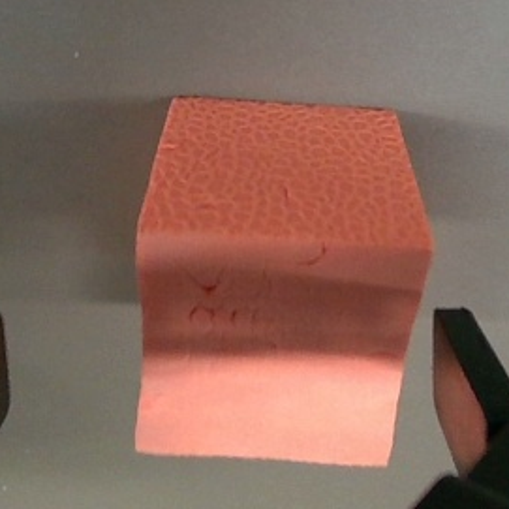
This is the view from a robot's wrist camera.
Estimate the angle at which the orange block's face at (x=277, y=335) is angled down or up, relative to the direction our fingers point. Down by 15 degrees.
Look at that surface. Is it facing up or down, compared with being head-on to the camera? Down.
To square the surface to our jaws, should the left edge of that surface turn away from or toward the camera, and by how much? Turn it toward the camera by 3 degrees.
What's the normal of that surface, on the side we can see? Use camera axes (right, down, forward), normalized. x=-0.05, y=0.59, z=-0.81
